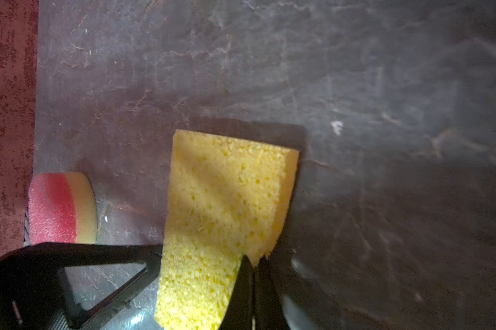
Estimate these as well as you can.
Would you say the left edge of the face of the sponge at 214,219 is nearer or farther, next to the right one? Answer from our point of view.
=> Farther.
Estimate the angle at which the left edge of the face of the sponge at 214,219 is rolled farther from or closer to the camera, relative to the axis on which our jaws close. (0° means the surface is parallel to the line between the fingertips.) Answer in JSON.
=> {"direction": "farther", "degrees": 34}
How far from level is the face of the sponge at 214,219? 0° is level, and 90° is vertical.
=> 2 degrees.
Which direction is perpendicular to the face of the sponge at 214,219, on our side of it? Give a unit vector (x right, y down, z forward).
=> x=-0.56, y=0.02, z=-0.83
